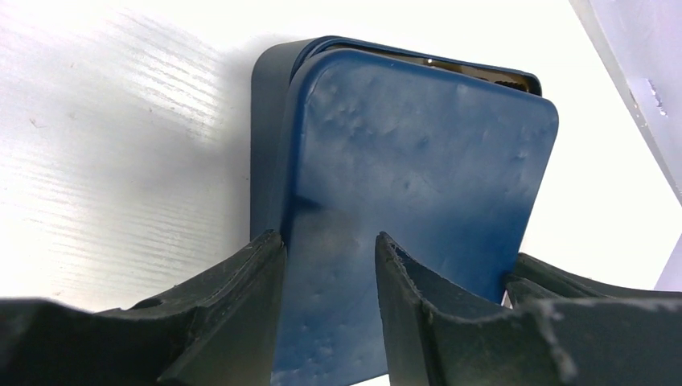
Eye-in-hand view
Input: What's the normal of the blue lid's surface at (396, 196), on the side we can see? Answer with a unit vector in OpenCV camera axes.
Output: x=0.48, y=0.28, z=-0.83
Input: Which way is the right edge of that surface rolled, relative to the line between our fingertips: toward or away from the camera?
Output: away
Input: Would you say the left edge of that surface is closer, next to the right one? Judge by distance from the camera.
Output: yes
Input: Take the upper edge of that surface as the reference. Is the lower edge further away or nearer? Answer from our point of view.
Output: further away
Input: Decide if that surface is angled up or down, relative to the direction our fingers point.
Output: up
